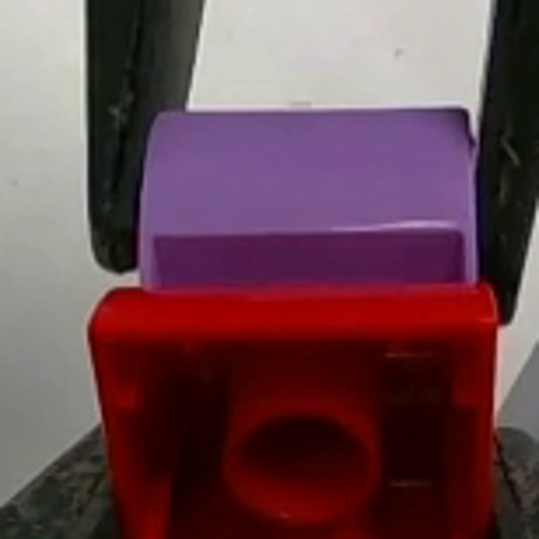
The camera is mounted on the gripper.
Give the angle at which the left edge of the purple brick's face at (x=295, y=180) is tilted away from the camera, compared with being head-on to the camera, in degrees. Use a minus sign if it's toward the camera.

3

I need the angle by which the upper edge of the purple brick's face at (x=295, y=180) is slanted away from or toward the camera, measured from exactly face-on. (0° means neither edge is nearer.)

35 degrees away from the camera

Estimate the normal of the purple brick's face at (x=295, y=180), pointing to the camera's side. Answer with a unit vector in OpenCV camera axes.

(-0.05, -0.52, -0.85)

